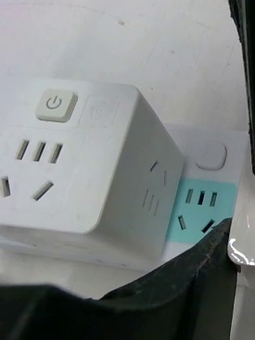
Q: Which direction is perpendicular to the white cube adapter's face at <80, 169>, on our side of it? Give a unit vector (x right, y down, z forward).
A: (-0.36, -0.41, -0.84)
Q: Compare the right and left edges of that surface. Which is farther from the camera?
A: the left edge
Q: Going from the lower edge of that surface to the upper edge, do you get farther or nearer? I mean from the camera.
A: farther
